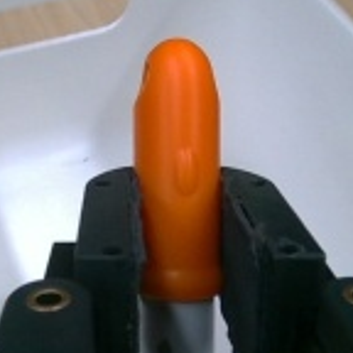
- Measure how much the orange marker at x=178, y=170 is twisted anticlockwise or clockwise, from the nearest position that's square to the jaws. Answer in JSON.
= {"direction": "none", "degrees": 0}
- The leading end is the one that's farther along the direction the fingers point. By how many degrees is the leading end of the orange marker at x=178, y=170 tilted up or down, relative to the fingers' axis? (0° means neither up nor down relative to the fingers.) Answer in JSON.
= {"direction": "up", "degrees": 62}
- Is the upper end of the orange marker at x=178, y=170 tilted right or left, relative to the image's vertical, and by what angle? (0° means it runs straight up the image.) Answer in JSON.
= {"direction": "left", "degrees": 1}
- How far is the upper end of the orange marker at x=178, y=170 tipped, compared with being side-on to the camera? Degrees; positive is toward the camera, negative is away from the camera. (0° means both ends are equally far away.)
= -11
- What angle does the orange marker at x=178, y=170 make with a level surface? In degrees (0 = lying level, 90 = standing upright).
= 22 degrees
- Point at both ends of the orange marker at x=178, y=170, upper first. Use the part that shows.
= x=176, y=40 and x=180, y=300
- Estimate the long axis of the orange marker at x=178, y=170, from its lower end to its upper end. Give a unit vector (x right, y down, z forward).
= (-0.01, -0.98, 0.17)
